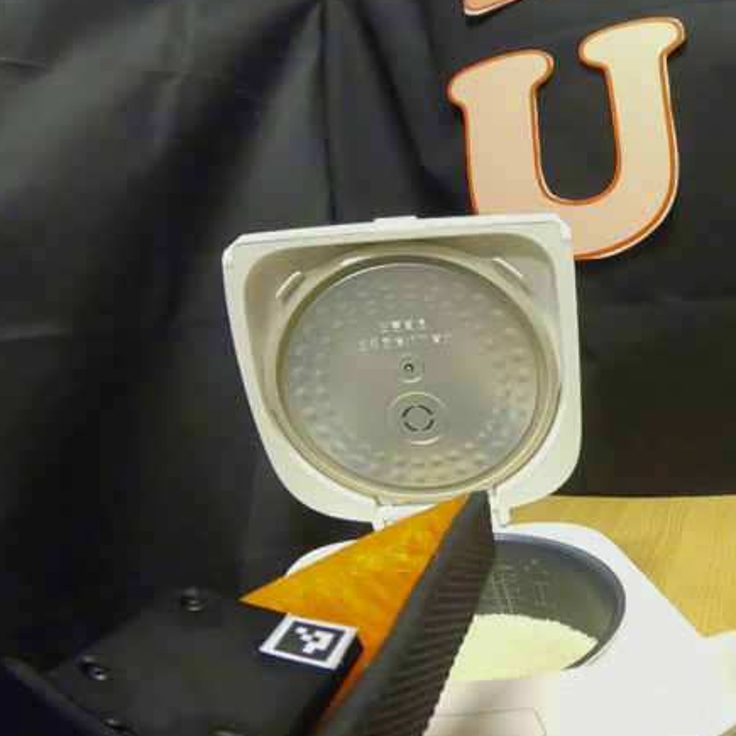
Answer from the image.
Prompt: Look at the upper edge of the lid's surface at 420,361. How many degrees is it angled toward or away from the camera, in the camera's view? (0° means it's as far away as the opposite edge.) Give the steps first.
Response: Normal (right, down, forward): x=-0.10, y=0.35, z=-0.93
Result: 19° toward

